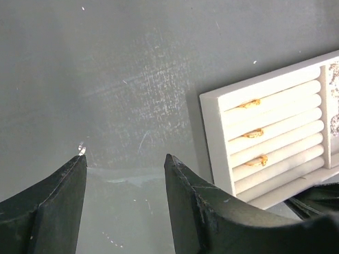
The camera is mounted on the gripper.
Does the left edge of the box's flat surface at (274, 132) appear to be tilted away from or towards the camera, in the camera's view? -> Towards the camera.
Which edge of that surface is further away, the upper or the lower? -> The lower edge.
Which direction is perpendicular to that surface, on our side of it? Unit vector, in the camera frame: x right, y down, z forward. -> (0.46, 0.16, -0.87)
